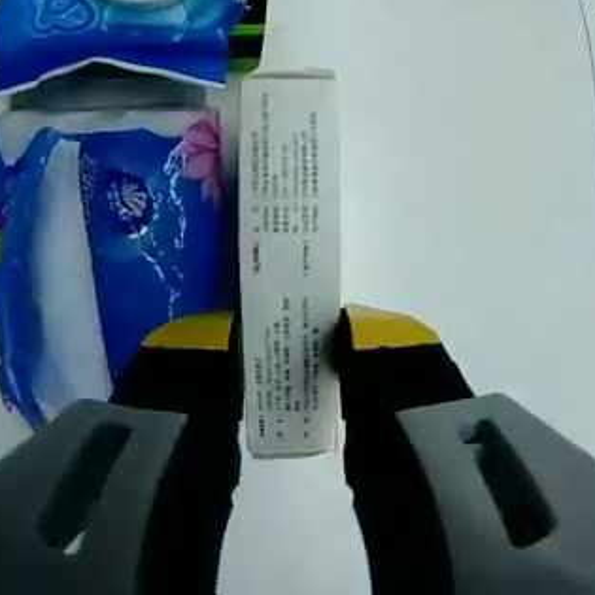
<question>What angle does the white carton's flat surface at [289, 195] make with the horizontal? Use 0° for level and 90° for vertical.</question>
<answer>6°</answer>
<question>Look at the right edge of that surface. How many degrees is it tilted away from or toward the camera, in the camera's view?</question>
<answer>Away by 4°</answer>
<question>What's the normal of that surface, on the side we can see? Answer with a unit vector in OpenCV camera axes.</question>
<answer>(0.08, 0.30, -0.95)</answer>
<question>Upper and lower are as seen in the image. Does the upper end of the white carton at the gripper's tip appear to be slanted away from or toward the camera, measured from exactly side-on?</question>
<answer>Toward</answer>
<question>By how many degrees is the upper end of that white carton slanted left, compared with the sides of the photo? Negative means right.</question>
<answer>-1</answer>
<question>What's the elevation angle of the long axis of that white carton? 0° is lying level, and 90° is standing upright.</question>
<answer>1°</answer>
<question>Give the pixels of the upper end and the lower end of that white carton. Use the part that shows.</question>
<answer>[292, 74] and [286, 456]</answer>
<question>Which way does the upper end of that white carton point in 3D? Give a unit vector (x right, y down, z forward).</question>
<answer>(0.02, -0.97, -0.22)</answer>
